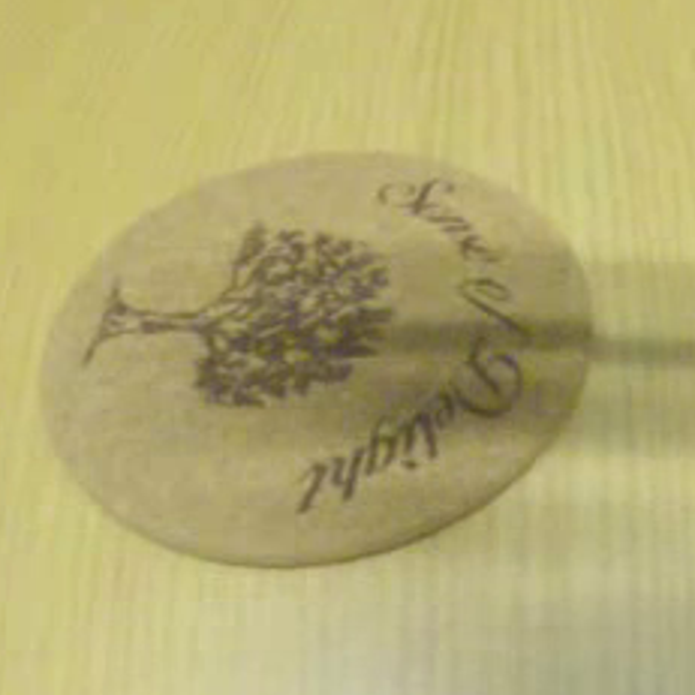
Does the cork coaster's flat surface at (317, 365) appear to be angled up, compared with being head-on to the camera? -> yes
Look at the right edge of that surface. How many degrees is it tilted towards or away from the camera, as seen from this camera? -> towards by 8 degrees
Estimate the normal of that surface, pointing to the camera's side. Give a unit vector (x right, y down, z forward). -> [-0.08, -0.55, -0.83]
